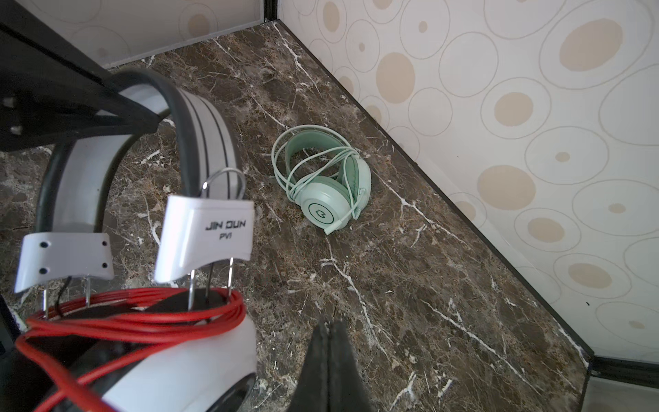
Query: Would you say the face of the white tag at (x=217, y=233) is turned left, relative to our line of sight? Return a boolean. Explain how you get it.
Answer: Normal (right, down, forward): (0.89, 0.12, -0.44)
Result: false
